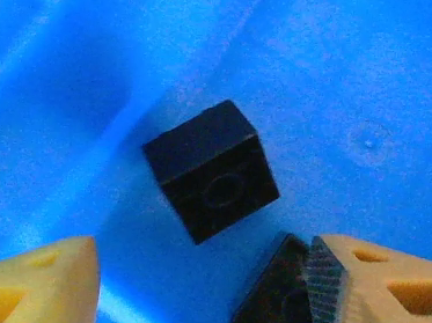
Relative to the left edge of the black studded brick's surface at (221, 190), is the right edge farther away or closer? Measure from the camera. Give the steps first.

Normal (right, down, forward): (0.40, 0.59, -0.70)
Result: Farther away.

